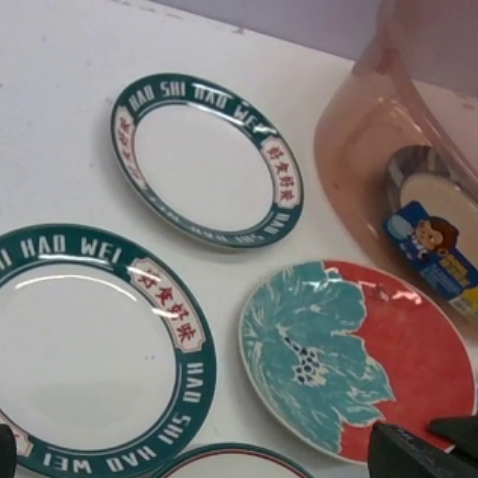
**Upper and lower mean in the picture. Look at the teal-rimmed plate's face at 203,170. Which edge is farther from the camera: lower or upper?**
Upper

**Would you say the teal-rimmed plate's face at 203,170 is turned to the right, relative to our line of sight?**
Yes

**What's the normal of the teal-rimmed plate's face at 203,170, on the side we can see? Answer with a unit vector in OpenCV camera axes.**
[0.46, -0.54, -0.71]

